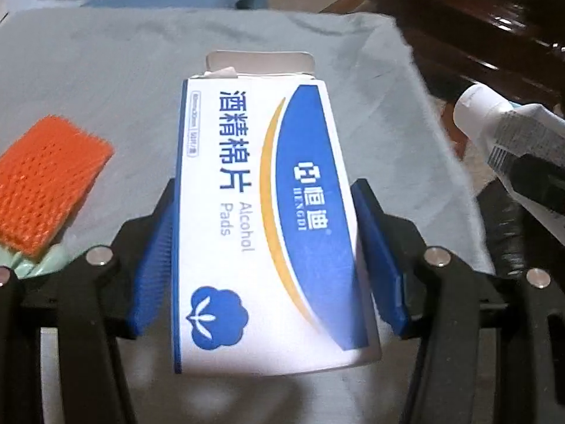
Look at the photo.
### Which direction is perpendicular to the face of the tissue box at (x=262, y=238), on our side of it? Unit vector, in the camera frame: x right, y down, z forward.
x=0.11, y=-0.38, z=-0.92

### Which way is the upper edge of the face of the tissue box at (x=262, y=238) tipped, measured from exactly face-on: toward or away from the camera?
Away

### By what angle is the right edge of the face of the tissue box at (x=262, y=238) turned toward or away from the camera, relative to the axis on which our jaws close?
Away by 4 degrees

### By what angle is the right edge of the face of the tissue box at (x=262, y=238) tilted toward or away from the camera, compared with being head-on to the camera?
Away by 4 degrees

